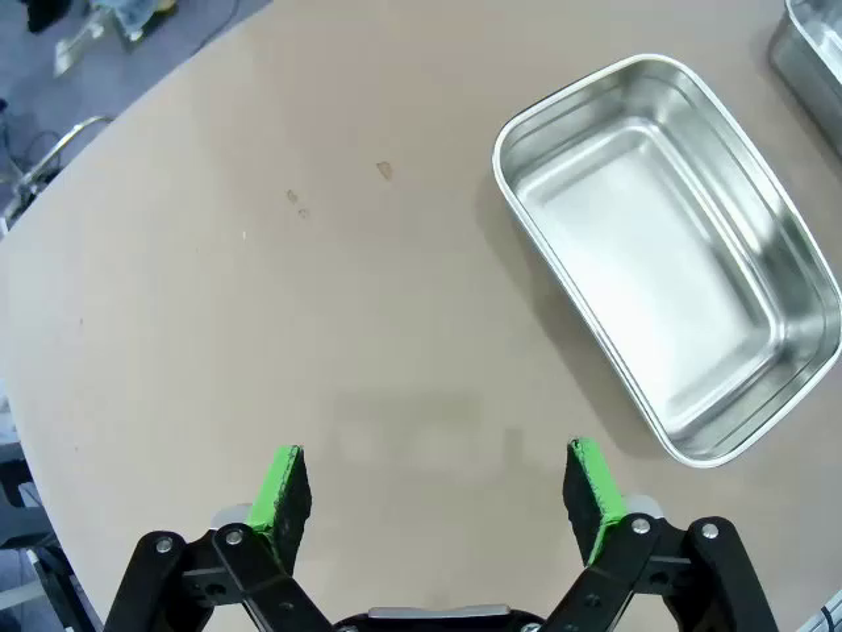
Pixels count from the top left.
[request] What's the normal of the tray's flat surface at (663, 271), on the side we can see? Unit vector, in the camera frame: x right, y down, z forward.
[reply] (-0.16, -0.11, -0.98)
